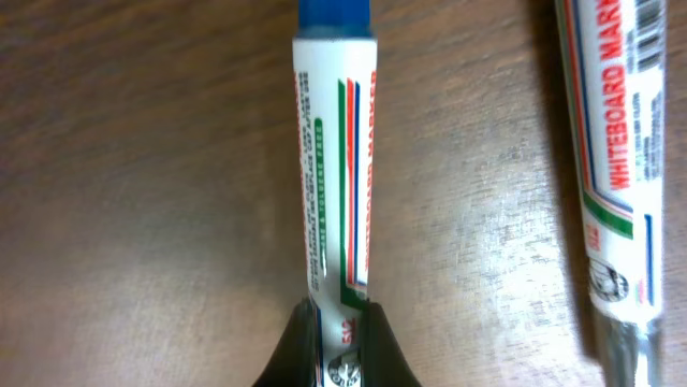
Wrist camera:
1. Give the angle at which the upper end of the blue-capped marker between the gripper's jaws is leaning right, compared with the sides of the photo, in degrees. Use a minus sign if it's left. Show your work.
Ends: upper column 336, row 0; lower column 340, row 386
Result: -1
